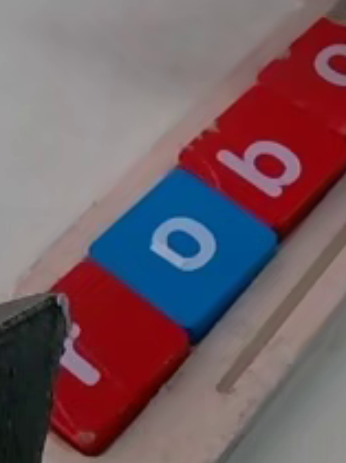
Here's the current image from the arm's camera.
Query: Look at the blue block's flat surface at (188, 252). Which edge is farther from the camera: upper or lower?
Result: upper
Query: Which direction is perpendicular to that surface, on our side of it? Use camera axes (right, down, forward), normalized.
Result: [-0.07, -0.54, -0.84]
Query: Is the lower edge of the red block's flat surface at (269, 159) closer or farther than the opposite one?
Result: closer
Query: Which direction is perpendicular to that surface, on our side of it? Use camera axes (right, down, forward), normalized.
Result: [-0.08, -0.53, -0.85]
